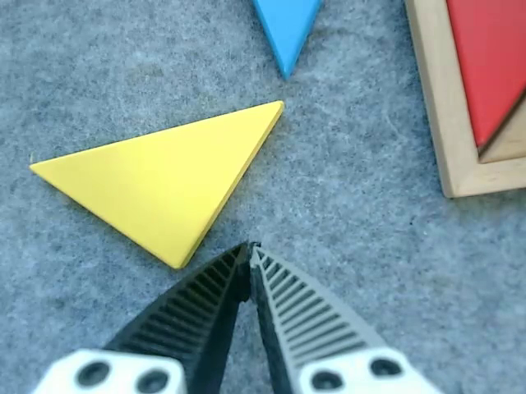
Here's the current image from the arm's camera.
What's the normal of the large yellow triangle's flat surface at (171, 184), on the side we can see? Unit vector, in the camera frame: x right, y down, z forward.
x=-0.13, y=-0.10, z=-0.99
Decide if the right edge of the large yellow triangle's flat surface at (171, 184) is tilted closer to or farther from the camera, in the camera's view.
Closer to the camera.
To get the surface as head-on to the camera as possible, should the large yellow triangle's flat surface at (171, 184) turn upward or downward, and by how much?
Turn it downward by 8 deg.
